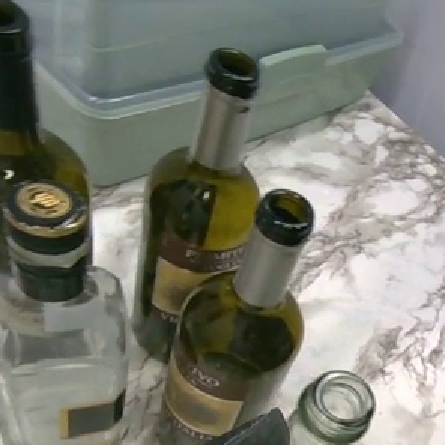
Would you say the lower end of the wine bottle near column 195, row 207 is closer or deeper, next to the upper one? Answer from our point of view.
Deeper.

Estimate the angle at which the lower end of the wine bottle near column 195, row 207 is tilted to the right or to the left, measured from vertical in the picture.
Left by 22°.

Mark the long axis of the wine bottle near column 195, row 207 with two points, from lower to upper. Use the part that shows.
column 138, row 353 and column 254, row 59

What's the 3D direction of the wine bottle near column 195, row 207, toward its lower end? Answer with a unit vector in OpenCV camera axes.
x=-0.31, y=0.70, z=0.64

